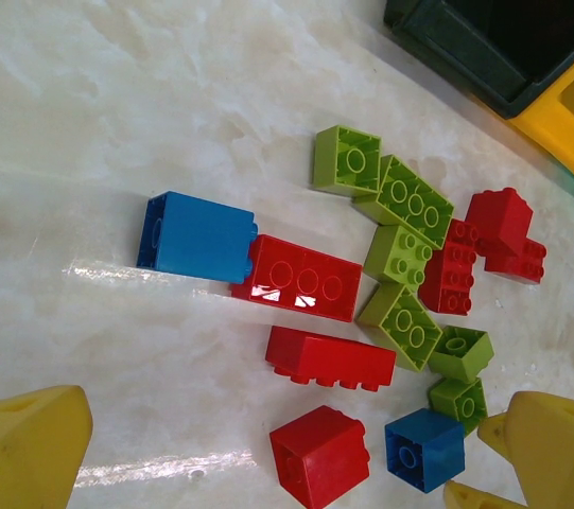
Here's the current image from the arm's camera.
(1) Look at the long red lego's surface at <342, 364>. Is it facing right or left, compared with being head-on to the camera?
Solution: Right.
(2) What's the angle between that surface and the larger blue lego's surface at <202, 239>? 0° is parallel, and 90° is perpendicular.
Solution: 3°.
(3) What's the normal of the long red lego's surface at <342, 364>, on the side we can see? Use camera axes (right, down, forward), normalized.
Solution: (0.51, 0.02, -0.86)
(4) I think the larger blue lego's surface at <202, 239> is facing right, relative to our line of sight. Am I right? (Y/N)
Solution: Y
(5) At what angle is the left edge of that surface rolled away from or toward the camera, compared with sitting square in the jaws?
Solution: 33° toward.
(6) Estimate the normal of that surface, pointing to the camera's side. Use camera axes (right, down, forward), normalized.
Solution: (0.53, -0.02, -0.85)
